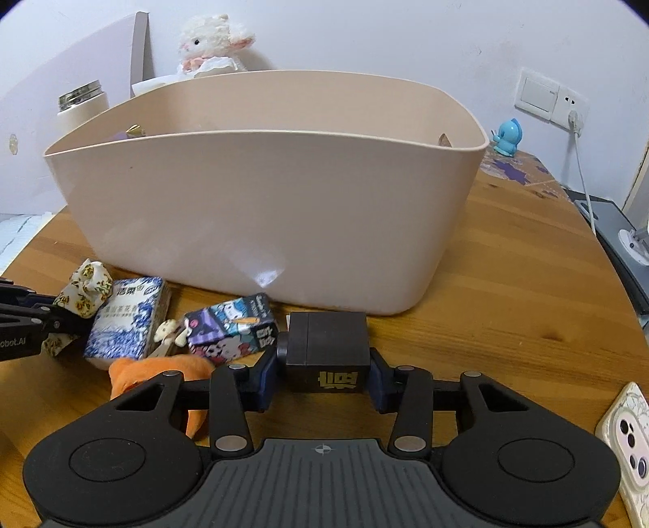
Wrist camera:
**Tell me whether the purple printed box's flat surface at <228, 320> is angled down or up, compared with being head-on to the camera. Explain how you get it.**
Normal (right, down, forward): [0.04, -0.69, -0.73]
Result: Up.

